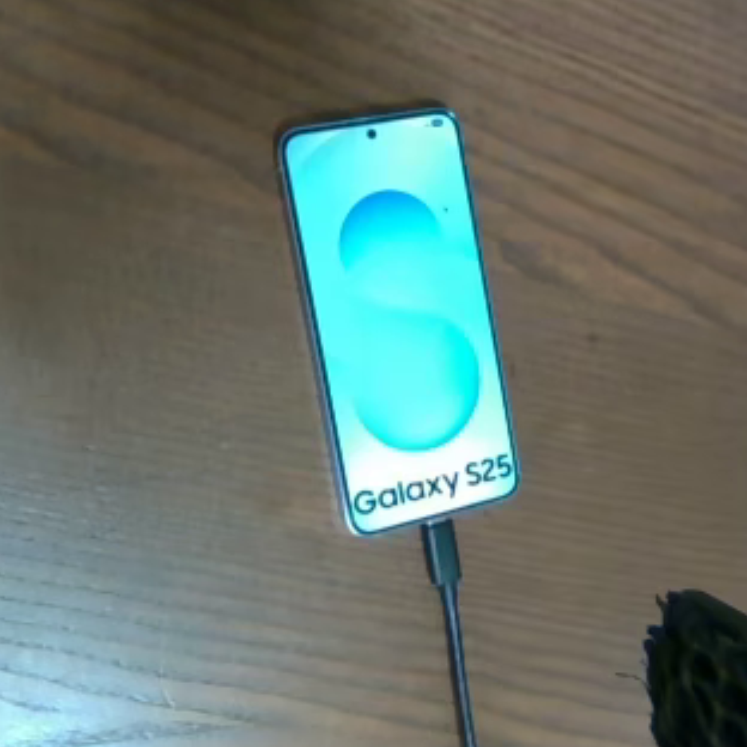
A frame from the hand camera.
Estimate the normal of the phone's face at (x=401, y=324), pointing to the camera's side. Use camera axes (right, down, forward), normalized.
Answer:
[0.38, 0.03, -0.92]
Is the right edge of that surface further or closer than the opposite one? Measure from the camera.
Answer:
Further.
